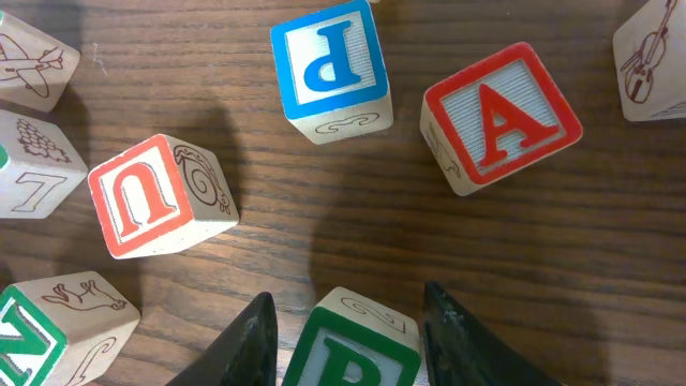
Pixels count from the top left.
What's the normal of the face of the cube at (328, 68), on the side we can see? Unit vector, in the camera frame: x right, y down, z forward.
x=-0.18, y=-0.09, z=-0.98
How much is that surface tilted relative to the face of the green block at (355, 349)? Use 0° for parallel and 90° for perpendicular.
2°
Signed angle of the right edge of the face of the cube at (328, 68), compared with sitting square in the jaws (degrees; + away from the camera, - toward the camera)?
-11
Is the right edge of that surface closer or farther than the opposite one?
Closer
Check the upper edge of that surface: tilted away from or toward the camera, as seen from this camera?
Away from the camera
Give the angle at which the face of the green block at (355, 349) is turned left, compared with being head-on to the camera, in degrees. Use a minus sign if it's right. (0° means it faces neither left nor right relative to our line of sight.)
8
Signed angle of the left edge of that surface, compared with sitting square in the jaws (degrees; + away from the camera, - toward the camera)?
10
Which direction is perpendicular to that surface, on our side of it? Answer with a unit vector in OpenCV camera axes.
x=-0.17, y=-0.12, z=-0.98
